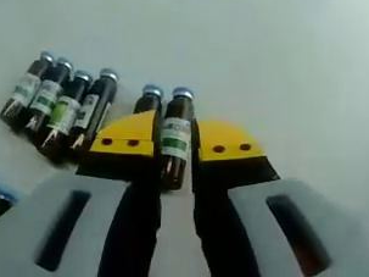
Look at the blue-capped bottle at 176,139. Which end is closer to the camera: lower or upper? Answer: lower
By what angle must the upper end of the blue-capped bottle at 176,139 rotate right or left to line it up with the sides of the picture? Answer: turn it left by 6°
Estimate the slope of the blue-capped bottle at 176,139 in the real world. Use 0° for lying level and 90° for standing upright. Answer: 1°
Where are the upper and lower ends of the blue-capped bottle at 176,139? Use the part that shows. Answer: 182,86 and 171,190
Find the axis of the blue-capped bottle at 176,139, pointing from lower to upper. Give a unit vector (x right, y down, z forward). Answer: [0.08, -0.93, 0.36]
